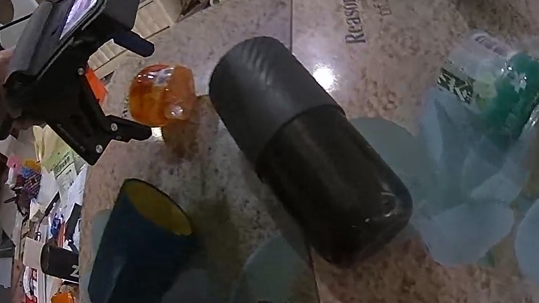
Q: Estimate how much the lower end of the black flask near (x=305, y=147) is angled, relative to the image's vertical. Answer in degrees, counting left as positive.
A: -37
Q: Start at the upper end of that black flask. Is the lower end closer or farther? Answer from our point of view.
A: Closer
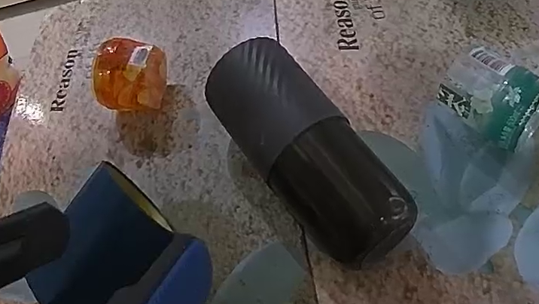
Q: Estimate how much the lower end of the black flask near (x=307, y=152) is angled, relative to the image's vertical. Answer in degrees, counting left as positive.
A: -39
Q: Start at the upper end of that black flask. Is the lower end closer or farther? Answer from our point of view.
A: Closer
